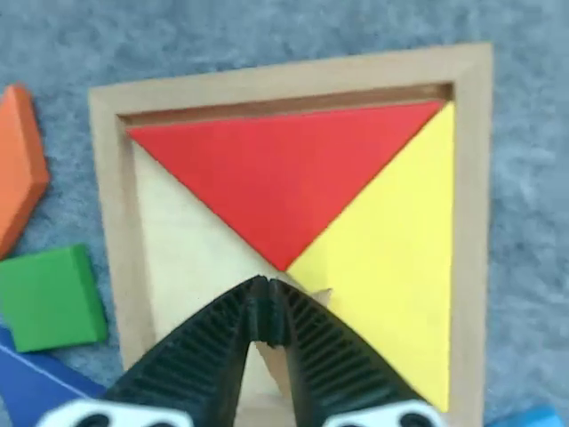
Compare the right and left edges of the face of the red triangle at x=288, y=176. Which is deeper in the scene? left
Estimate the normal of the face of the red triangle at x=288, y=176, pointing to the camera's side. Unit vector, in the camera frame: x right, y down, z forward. [-0.22, 0.13, -0.97]
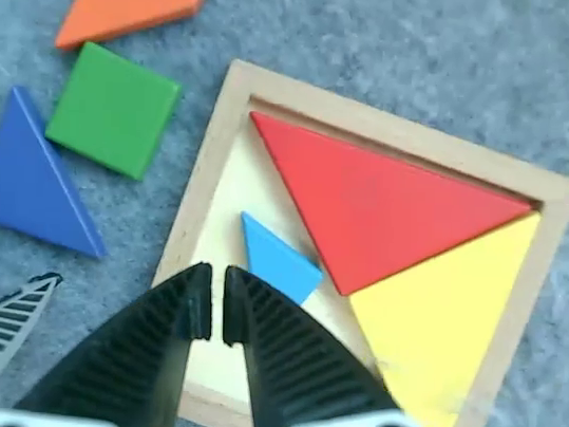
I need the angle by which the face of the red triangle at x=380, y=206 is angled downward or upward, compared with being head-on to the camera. down by 5°
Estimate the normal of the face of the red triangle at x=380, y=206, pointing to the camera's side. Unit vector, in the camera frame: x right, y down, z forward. [0.06, 0.09, -0.99]
